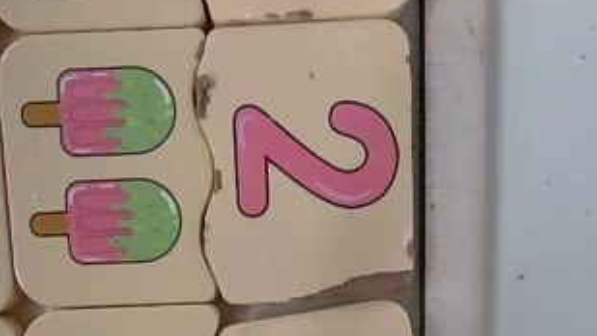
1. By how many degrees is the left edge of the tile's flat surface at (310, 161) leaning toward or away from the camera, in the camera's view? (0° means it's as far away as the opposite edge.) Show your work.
Normal (right, down, forward): [0.04, -0.17, -0.98]
Result: 3° toward the camera.
